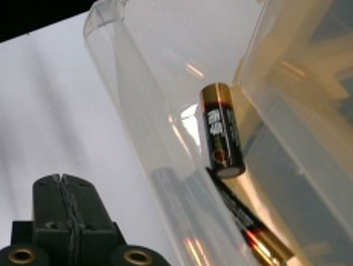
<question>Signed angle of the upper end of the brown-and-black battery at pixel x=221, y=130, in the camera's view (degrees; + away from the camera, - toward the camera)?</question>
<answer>33</answer>
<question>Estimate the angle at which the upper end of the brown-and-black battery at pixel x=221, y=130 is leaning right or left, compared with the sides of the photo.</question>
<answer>10 deg left.</answer>
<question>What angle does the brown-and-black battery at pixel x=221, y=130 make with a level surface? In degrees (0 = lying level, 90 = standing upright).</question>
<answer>1 deg.</answer>
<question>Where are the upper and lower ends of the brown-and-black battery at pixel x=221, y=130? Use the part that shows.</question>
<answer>x=212, y=83 and x=229, y=177</answer>
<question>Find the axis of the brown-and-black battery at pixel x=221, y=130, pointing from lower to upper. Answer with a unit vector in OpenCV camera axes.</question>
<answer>(-0.10, -0.83, 0.54)</answer>
